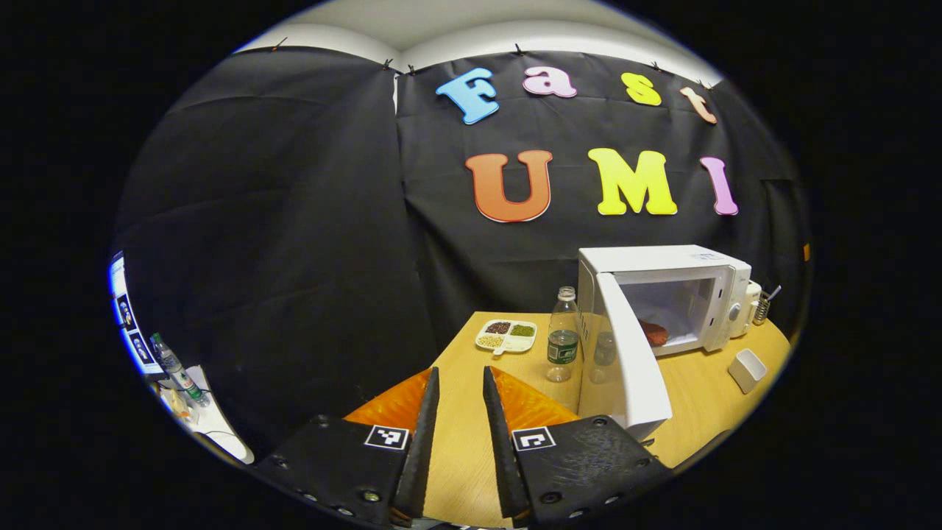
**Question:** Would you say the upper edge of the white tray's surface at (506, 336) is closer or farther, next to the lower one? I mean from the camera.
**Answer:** Farther.

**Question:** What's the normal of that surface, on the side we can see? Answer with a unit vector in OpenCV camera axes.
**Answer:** x=-0.07, y=-0.96, z=-0.28

